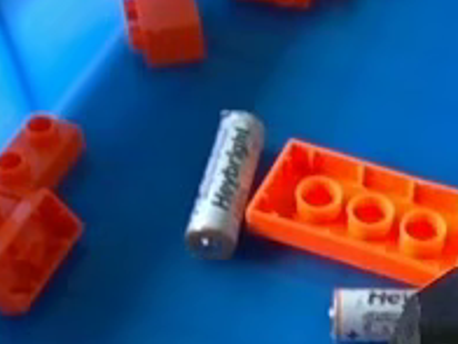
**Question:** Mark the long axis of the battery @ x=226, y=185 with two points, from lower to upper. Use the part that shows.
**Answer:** x=204, y=258 and x=248, y=112

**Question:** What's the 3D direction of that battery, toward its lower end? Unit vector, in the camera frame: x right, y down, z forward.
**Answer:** x=-0.22, y=0.74, z=-0.63

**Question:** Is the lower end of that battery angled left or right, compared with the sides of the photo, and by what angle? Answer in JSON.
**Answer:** {"direction": "left", "degrees": 17}

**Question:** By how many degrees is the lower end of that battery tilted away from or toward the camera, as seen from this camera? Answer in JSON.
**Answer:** {"direction": "toward", "degrees": 39}

